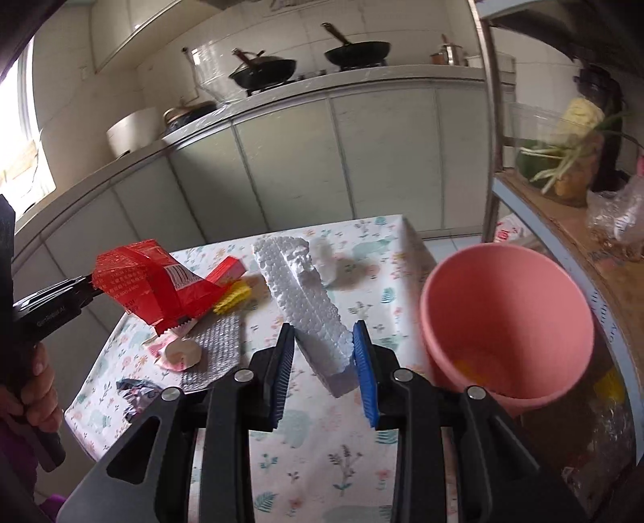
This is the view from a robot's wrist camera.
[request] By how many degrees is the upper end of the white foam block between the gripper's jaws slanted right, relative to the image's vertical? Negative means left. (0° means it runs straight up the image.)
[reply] -25
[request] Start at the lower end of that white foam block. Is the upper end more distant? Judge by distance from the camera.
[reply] yes
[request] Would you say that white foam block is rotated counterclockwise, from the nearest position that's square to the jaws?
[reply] yes
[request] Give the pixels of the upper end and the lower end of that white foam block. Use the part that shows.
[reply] (273,231) and (348,392)
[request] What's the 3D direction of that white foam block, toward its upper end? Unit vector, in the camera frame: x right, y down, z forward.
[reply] [-0.42, -0.82, 0.39]
